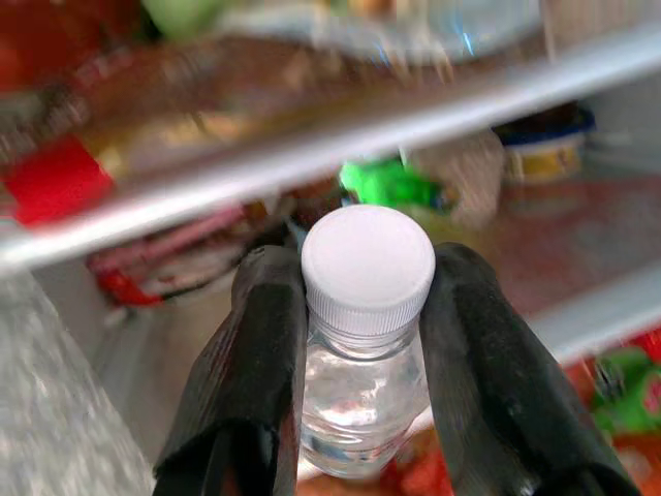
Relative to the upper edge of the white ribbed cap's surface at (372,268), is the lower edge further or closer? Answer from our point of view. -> Closer
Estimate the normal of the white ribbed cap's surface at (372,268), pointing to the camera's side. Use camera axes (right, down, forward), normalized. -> x=-0.03, y=-0.57, z=-0.82
